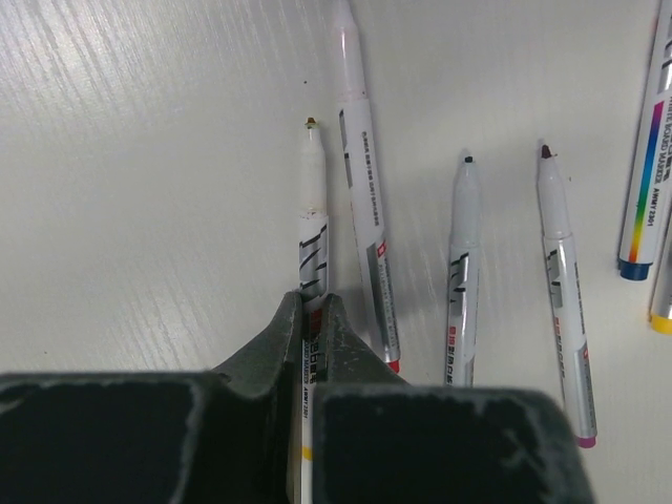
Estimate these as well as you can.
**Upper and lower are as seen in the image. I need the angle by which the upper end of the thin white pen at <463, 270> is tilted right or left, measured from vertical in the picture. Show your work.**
Ends: upper <468, 155>; lower <458, 386>
Result: Right by 3 degrees

